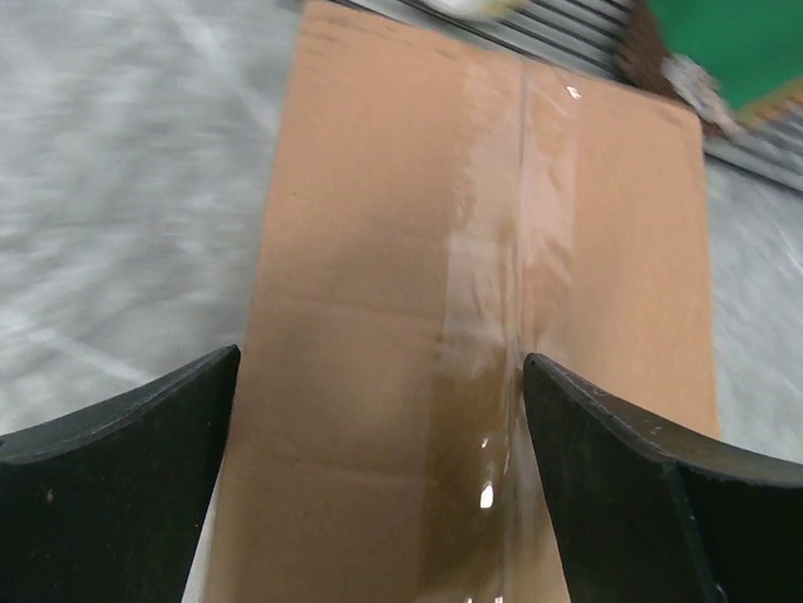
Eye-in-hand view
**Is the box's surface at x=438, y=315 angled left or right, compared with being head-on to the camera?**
Right

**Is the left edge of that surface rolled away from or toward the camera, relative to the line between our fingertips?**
Toward the camera

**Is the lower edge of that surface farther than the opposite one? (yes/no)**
No

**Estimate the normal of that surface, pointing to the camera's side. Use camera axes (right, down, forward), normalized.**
(0.25, -0.23, -0.94)

